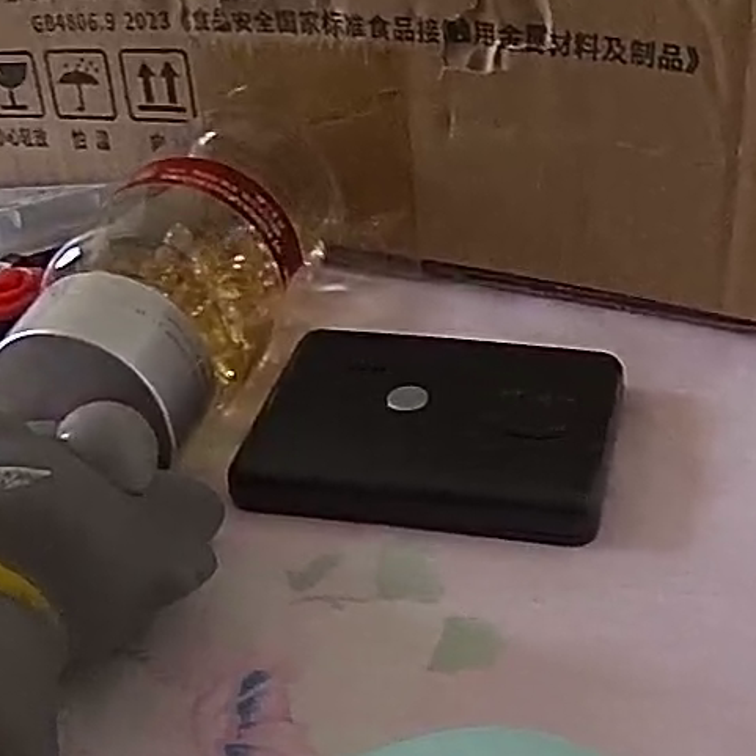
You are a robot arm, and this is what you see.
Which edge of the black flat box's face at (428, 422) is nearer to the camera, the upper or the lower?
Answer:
lower
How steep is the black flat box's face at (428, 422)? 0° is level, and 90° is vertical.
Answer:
0 degrees
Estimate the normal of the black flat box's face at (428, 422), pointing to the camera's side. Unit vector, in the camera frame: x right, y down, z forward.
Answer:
x=-0.07, y=-0.82, z=-0.57
